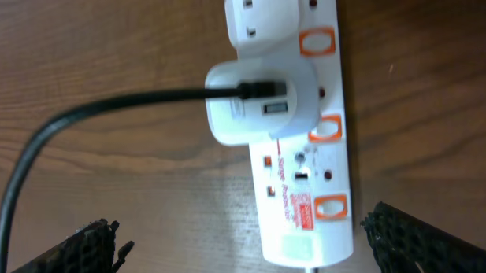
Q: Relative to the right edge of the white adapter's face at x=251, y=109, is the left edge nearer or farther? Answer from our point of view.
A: Farther.
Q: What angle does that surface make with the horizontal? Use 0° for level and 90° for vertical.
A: 6 degrees.
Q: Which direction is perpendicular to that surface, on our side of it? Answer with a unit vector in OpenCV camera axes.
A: x=-0.38, y=0.21, z=-0.90
